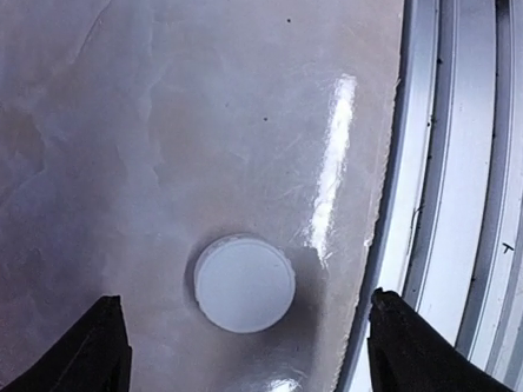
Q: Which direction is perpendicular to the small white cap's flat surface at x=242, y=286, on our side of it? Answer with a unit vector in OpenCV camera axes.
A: x=0.19, y=0.06, z=-0.98
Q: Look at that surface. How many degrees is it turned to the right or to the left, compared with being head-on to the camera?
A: 8 degrees right
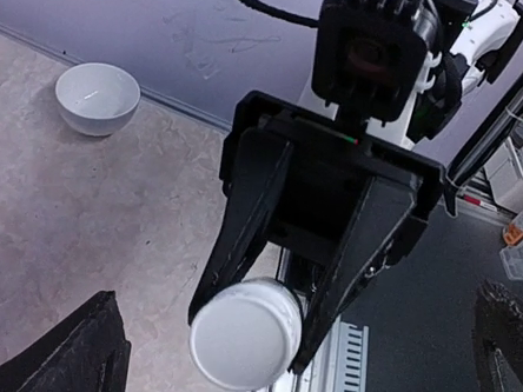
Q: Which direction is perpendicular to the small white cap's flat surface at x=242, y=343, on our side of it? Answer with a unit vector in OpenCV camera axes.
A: x=-0.10, y=-0.15, z=-0.98
